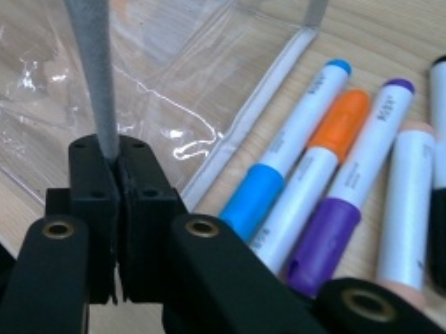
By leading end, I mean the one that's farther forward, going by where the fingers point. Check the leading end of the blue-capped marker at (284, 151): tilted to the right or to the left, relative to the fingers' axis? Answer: right
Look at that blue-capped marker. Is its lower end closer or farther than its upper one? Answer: closer
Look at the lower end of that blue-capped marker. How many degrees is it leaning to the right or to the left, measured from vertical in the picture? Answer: left by 33°
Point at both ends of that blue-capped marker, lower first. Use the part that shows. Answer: (231, 231) and (343, 61)
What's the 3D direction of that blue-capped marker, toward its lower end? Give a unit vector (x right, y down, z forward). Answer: [-0.49, 0.72, -0.50]
